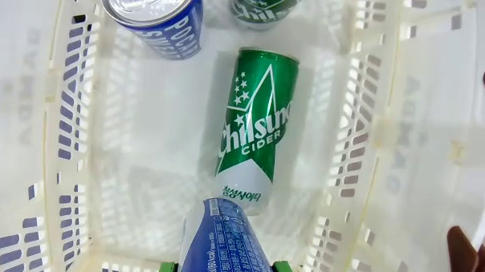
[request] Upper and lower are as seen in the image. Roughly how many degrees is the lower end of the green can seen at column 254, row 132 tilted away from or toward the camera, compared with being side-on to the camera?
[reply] Away by 4°
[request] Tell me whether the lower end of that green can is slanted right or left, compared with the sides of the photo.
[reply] Left
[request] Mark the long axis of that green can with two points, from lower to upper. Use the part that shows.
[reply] column 237, row 212 and column 270, row 51
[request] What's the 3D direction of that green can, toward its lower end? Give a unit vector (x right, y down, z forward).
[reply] [-0.19, 0.98, 0.08]
